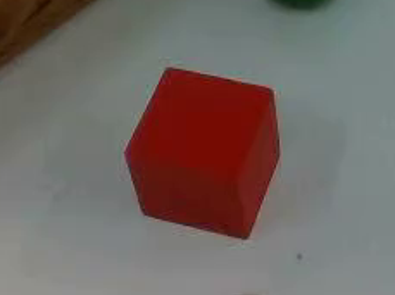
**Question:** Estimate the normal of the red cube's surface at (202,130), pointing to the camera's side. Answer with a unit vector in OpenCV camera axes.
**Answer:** [-0.13, -0.60, -0.79]

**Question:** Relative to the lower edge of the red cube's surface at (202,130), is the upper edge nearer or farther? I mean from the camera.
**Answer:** farther

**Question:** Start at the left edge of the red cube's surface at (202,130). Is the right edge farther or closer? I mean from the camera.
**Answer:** closer

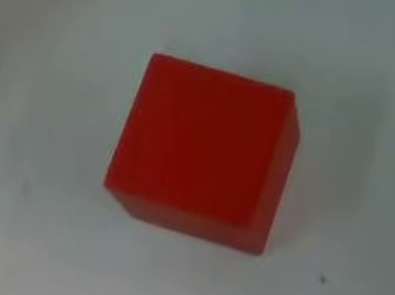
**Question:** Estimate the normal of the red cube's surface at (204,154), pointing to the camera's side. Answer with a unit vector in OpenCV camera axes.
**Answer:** [-0.13, -0.32, -0.94]

